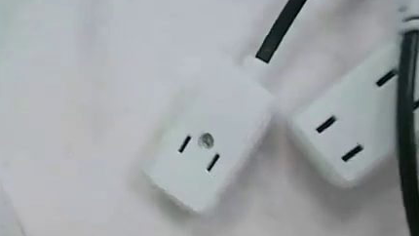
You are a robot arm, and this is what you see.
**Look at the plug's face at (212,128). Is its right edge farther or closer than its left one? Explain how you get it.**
Normal (right, down, forward): (-0.16, -0.10, -0.98)
Result: closer

